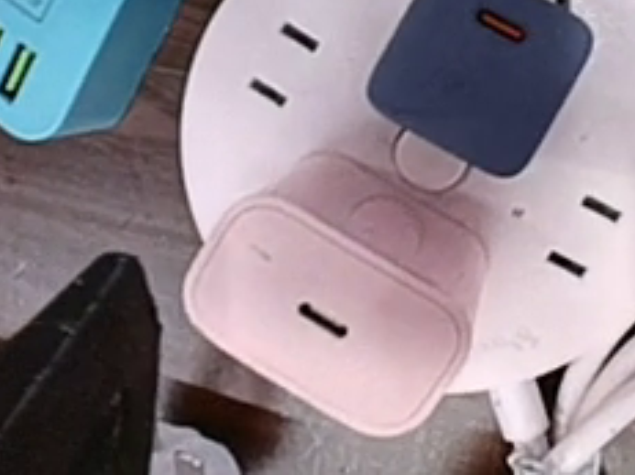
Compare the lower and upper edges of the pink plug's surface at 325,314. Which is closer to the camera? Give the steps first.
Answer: Normal (right, down, forward): (-0.23, 0.22, -0.95)
Result: upper
